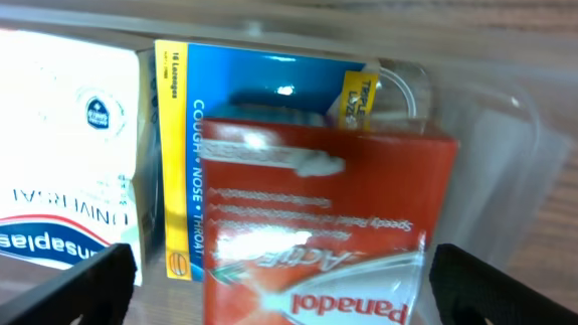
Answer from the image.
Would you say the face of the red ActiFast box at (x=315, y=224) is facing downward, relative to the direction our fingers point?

No

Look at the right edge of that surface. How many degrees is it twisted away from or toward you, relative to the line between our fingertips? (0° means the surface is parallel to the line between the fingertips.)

Toward by 1 degree

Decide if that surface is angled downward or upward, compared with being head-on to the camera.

Down

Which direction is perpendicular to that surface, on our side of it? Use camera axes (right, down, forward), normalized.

[0.01, 0.32, -0.95]

